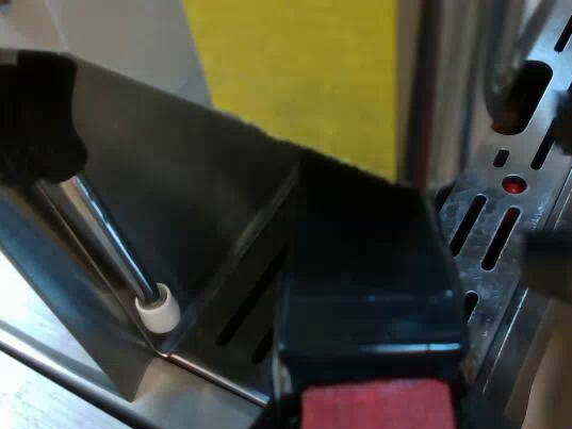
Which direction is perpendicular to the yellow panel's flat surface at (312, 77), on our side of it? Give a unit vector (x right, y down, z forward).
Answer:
[-0.45, 0.69, -0.57]
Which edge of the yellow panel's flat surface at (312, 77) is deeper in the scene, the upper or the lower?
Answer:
lower
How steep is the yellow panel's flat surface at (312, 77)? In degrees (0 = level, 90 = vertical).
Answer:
87 degrees
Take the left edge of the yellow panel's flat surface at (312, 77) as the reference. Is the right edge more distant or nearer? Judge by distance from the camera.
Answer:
nearer
